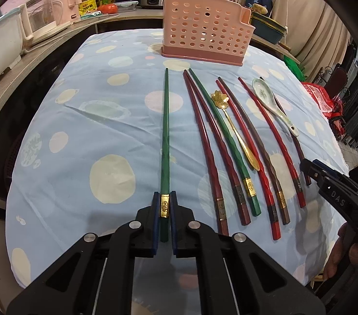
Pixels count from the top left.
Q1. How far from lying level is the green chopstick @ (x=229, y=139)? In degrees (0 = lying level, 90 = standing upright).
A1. 0 deg

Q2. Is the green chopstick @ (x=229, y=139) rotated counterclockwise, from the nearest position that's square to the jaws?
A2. Yes

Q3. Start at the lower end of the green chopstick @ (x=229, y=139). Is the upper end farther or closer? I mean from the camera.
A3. Farther

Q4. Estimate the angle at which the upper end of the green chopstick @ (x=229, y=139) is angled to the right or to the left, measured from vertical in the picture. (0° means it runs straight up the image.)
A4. 25 deg left

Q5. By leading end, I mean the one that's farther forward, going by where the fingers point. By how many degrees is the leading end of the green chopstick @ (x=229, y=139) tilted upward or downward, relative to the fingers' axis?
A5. 47 deg up

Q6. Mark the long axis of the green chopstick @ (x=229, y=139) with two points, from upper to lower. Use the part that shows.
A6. (x=189, y=68) and (x=257, y=215)

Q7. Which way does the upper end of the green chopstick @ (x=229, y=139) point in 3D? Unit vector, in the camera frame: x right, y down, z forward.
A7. x=-0.24, y=-0.87, z=0.42

